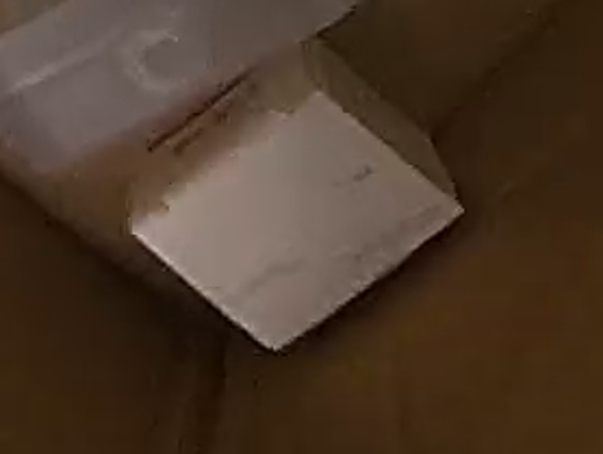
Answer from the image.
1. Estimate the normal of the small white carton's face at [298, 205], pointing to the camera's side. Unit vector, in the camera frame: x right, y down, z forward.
(-0.02, 0.35, -0.94)
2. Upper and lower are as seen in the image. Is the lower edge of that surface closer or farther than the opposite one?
farther
